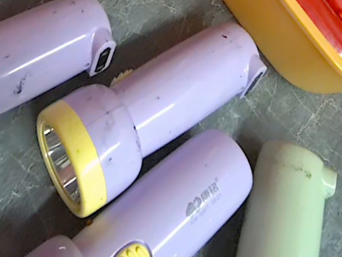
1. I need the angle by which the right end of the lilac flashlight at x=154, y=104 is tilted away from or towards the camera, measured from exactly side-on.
Away from the camera by 32°
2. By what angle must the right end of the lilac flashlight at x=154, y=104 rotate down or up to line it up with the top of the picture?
Turn it down by 35°
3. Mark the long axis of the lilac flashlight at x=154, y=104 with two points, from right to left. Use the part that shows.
x=250, y=37 and x=50, y=176
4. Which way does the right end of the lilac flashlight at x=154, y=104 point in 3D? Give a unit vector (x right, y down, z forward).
(0.72, -0.47, 0.51)
